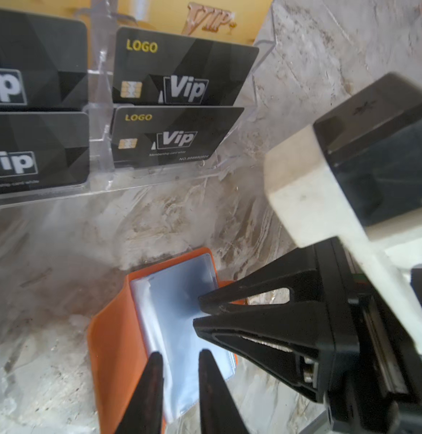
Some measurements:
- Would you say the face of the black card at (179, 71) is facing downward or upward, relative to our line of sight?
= down
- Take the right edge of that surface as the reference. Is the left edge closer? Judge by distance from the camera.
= yes
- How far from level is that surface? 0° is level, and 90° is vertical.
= 60 degrees
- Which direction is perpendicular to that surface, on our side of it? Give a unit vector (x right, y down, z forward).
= [0.45, 0.81, -0.39]
